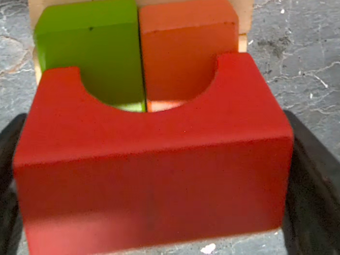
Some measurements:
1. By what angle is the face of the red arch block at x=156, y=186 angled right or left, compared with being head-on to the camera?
9° right.
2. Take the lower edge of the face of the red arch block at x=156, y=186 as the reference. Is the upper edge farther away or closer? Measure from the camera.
Closer.
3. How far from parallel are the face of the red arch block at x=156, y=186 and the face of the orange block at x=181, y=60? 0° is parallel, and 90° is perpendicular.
1°.
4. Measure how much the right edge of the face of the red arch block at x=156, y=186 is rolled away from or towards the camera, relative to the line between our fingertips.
5° away from the camera.
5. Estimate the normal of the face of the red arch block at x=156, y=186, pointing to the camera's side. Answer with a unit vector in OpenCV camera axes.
x=0.13, y=0.67, z=-0.73
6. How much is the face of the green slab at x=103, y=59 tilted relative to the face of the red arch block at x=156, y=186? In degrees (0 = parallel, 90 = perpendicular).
2°.
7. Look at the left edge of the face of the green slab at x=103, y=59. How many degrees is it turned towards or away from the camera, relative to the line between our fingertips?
5° towards the camera.
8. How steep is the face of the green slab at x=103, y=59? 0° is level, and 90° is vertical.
5°.
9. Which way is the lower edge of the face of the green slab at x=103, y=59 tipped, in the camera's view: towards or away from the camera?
Away from the camera.
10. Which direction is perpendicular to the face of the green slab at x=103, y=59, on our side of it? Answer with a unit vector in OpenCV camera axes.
x=0.14, y=0.64, z=-0.75
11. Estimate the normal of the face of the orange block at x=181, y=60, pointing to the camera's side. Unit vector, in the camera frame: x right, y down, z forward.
x=0.12, y=0.66, z=-0.74
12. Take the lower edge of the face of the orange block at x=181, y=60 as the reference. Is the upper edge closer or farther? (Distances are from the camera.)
Closer.
